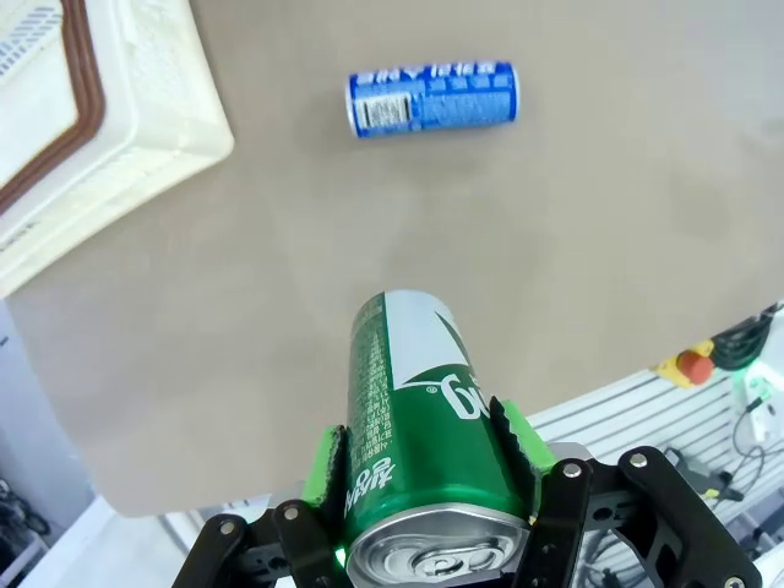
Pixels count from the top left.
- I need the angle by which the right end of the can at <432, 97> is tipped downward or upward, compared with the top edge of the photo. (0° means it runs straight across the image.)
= up by 4°
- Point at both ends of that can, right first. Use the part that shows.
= <518, 93> and <346, 106>
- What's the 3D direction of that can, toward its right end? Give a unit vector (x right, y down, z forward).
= x=0.99, y=-0.09, z=-0.07
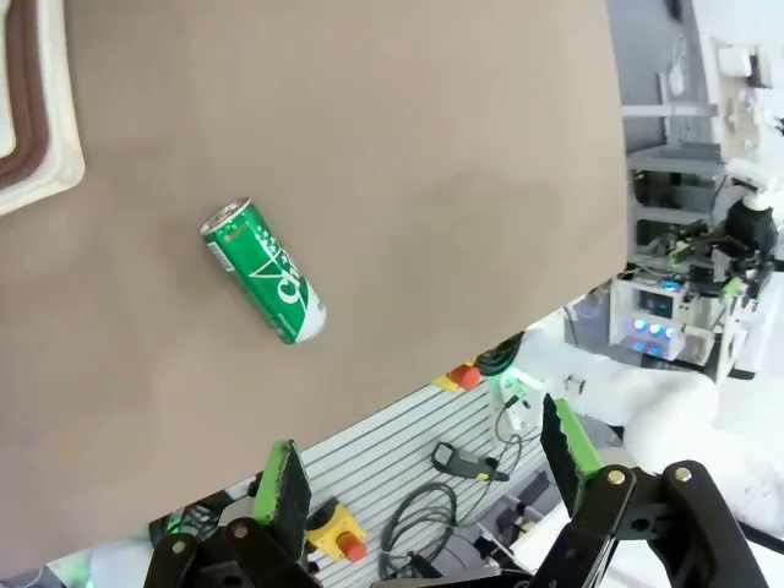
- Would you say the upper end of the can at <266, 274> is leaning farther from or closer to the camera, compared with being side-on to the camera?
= closer
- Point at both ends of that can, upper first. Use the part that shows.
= <220, 210> and <313, 337>
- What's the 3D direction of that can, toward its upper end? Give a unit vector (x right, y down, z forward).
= x=-0.43, y=-0.74, z=-0.51
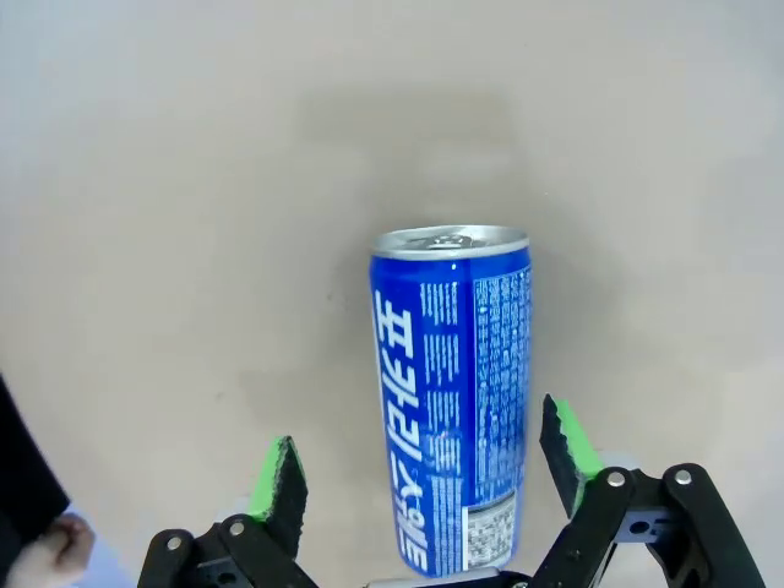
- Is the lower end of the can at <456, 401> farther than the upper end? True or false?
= true
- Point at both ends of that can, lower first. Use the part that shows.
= <451, 577> and <456, 225>
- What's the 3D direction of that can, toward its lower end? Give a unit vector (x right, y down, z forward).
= x=0.05, y=0.96, z=0.27
